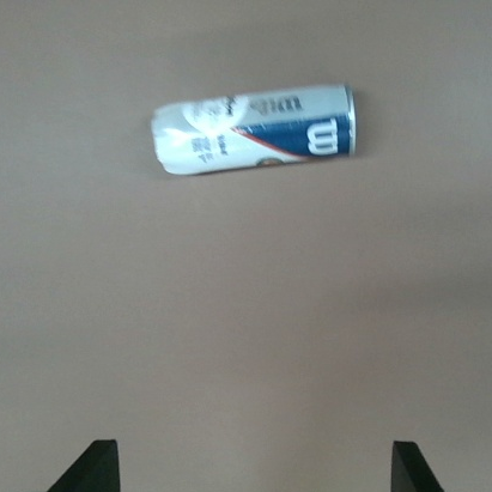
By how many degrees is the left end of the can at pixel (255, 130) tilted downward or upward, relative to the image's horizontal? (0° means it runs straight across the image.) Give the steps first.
Ends: left (154, 143); right (355, 119)
Result: Downward by 7 degrees

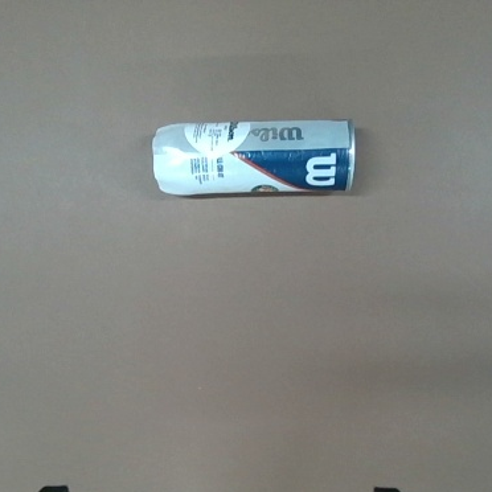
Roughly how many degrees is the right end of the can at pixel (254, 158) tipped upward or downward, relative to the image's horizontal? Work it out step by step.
Ends: right (355, 159); left (153, 158)
Result: Downward by 1 degree

